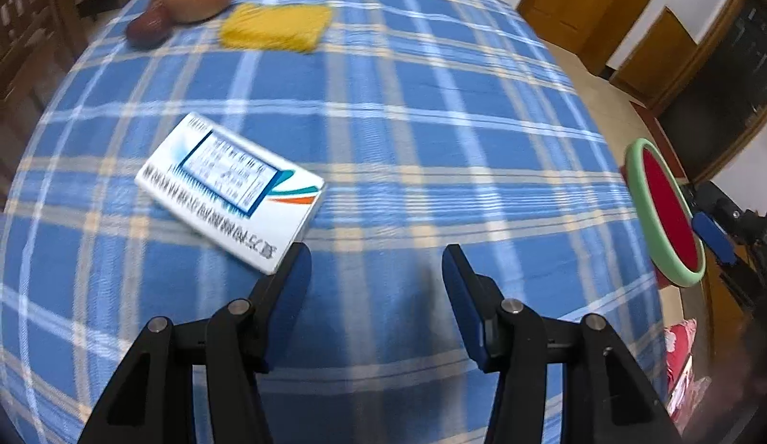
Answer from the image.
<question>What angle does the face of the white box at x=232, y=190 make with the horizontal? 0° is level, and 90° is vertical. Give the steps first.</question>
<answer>Normal (right, down, forward): [0.24, -0.37, -0.90]
Up: [0.22, -0.38, -0.90]
Result: 2°</answer>
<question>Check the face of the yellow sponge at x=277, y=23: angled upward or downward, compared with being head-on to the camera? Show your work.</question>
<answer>Normal (right, down, forward): [0.23, -0.32, -0.92]
Result: Up</answer>
